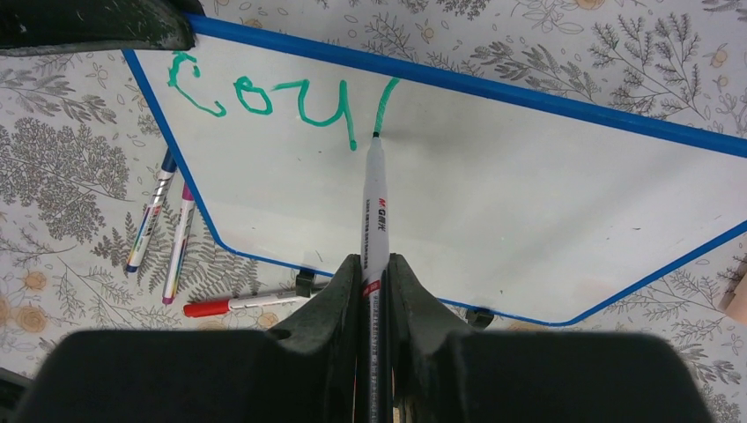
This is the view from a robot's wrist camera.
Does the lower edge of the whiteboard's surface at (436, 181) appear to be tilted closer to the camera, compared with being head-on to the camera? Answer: Nope.
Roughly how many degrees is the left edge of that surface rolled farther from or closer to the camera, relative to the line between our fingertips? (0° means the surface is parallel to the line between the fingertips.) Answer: Farther by 11°.
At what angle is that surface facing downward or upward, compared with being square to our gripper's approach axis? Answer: Down by 7°.
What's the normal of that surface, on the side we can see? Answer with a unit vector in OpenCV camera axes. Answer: [-0.20, 0.82, -0.54]
